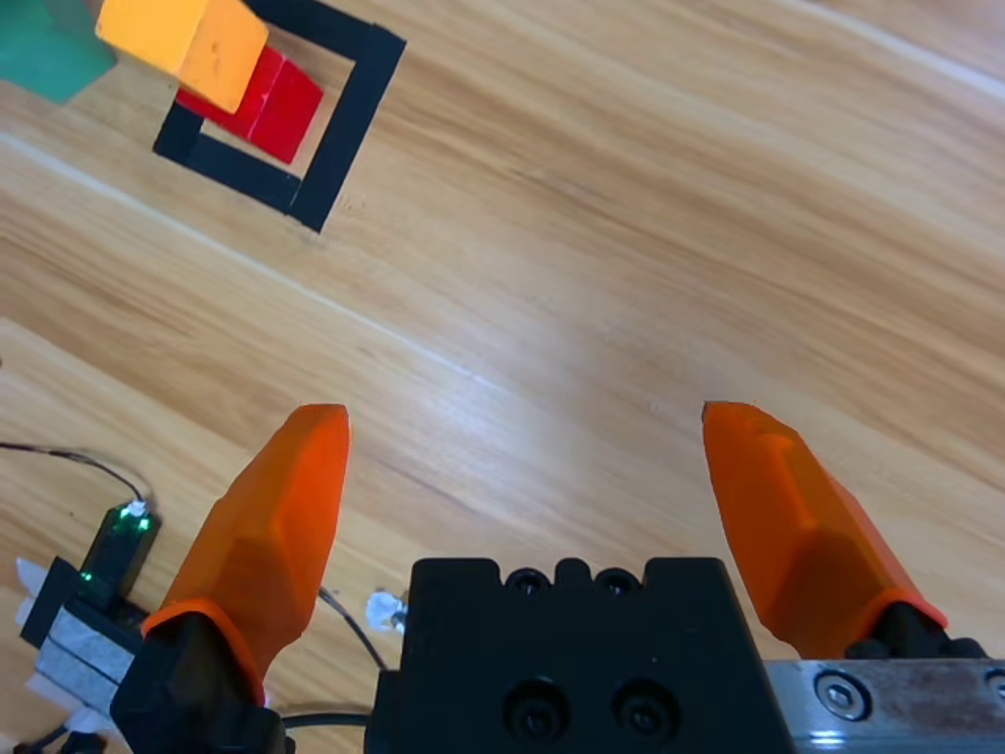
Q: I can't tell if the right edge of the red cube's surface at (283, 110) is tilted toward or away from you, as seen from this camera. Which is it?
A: Away
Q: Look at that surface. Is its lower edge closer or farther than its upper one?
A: Farther
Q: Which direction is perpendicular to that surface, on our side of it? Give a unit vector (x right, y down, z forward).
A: [0.88, 0.47, -0.08]
